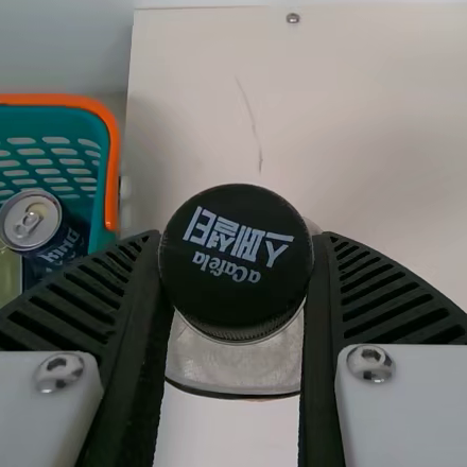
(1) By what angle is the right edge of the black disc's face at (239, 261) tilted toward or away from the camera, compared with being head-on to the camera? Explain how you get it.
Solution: Normal (right, down, forward): x=-0.08, y=-0.35, z=-0.93
Result: toward by 4°
